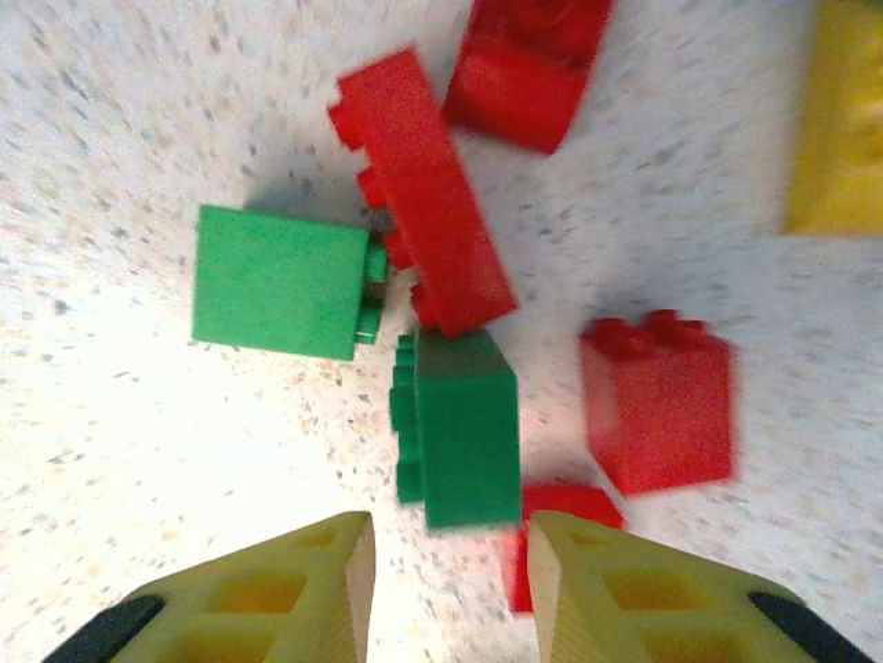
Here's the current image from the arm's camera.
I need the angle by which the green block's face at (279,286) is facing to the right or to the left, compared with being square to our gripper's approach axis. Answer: right by 4°
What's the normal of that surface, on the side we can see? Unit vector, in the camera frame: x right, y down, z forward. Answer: x=0.05, y=0.21, z=-0.98
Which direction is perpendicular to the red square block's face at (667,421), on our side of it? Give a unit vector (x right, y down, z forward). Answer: x=0.04, y=0.22, z=-0.98
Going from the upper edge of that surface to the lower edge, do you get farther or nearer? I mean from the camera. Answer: farther
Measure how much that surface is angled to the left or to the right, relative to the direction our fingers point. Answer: right by 3°
